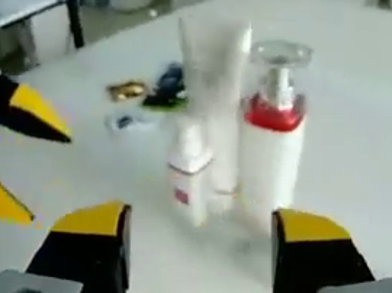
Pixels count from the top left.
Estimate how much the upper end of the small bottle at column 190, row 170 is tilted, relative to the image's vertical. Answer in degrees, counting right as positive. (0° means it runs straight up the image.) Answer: -2
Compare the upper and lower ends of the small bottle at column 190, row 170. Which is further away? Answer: lower
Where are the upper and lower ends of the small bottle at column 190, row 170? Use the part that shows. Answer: column 189, row 114 and column 193, row 225
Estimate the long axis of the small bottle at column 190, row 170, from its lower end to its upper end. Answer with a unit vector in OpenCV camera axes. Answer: x=-0.02, y=-0.85, z=-0.53
